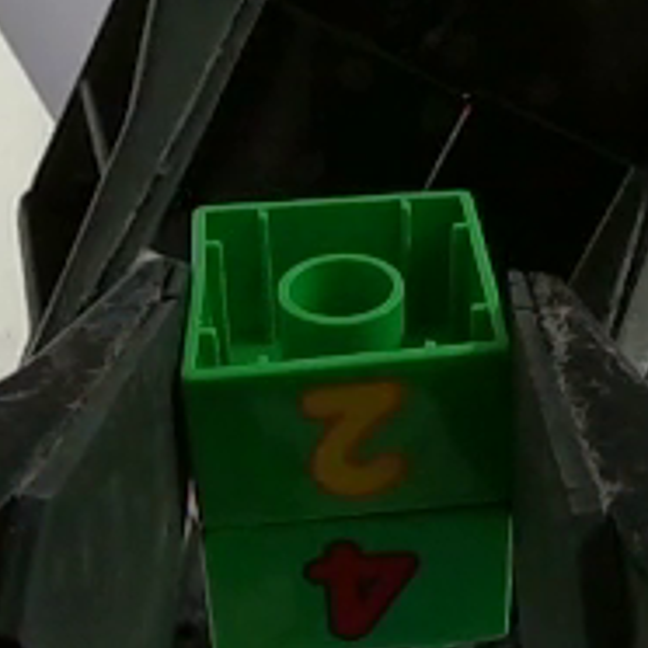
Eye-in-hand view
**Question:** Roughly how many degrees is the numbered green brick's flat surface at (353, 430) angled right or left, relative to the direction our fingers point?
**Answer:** right by 9°

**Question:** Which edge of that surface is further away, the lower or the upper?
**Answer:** lower

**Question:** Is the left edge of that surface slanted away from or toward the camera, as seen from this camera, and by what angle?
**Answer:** toward by 7°

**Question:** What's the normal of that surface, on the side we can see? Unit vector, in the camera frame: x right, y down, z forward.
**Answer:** [0.08, 0.51, -0.86]

